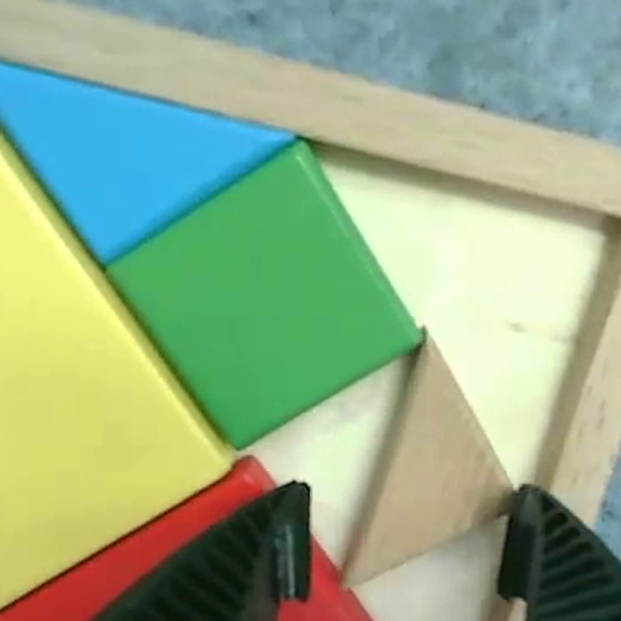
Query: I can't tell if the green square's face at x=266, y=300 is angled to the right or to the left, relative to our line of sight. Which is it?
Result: To the left
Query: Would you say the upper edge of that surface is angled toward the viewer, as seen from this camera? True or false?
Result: True
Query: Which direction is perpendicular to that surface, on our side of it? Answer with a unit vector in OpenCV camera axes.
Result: x=-0.10, y=0.20, z=-0.98
